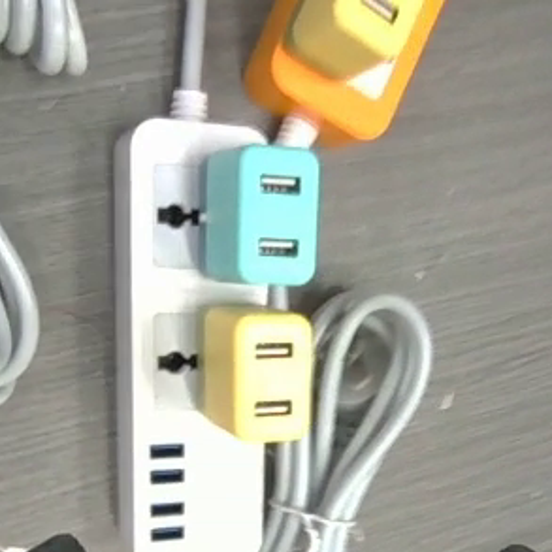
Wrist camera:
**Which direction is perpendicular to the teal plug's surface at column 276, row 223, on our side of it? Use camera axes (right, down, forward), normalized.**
(0.28, 0.05, -0.96)

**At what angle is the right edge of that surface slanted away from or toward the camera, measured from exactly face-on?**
away from the camera by 16°

